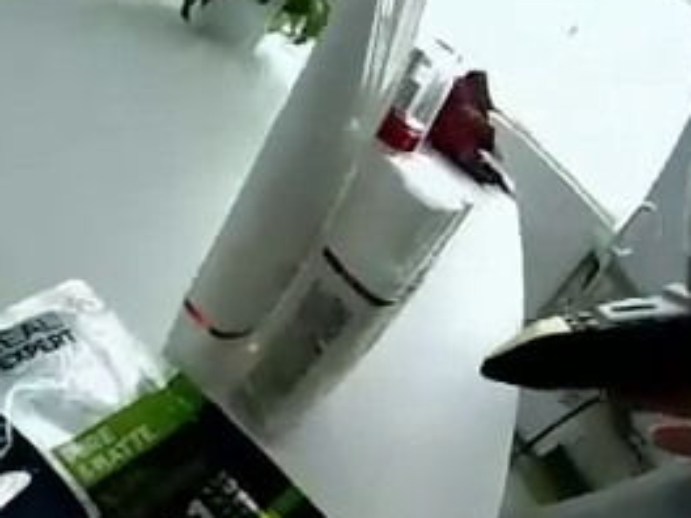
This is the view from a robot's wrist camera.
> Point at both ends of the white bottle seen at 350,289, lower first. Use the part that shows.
250,419 and 438,154
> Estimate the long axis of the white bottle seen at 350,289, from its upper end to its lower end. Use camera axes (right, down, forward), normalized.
x=-0.56, y=0.77, z=0.32
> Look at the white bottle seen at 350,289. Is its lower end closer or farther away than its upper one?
Farther away
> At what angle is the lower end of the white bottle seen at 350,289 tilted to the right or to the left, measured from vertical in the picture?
To the left by 35°
